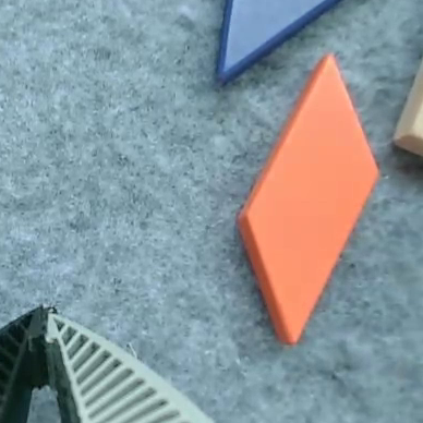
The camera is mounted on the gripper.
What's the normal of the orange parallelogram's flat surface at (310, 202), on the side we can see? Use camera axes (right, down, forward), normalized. (0.22, -0.16, -0.96)
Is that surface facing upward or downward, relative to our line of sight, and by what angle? Upward by 11 deg
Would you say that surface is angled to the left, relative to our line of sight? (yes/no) No
